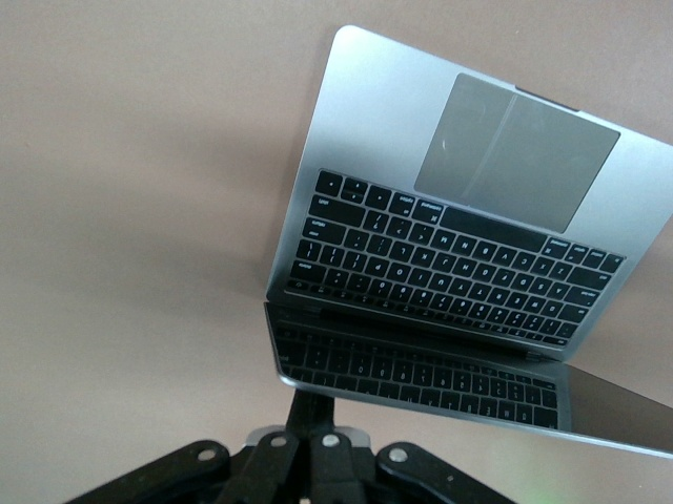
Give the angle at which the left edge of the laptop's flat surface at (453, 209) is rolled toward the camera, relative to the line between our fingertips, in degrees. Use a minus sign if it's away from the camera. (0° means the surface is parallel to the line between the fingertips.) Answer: 5
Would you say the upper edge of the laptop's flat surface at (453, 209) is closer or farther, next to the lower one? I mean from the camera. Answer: closer
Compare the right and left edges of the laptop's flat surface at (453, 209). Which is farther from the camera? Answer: right
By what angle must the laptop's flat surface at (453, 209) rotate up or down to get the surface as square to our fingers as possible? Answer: turn it 22° up
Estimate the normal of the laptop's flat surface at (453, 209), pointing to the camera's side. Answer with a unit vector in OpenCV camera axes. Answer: x=0.09, y=0.44, z=-0.89
